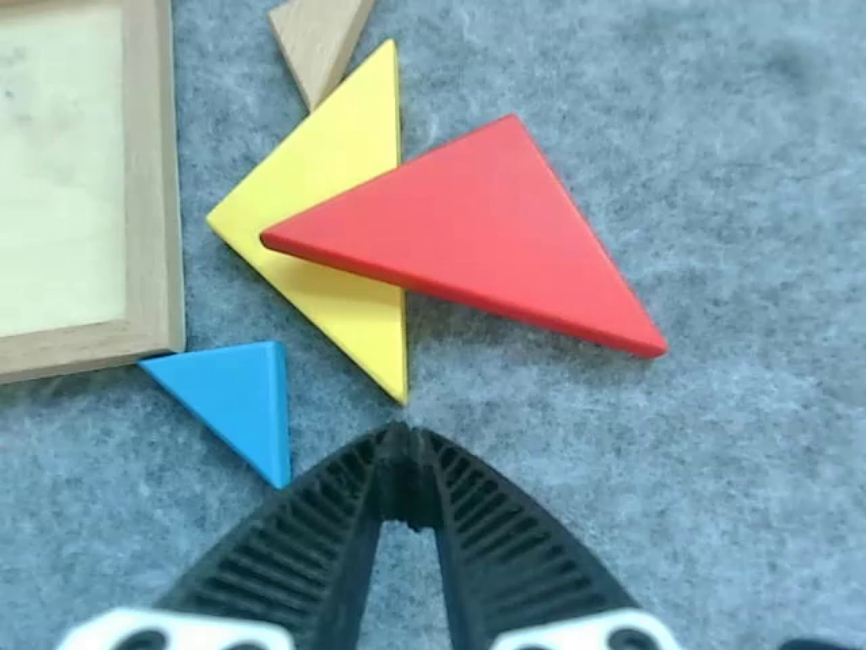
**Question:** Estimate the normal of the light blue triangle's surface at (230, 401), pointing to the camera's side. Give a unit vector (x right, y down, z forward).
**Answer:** (-0.06, -0.24, -0.97)

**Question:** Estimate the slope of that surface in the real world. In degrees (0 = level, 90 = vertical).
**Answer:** 2 deg.

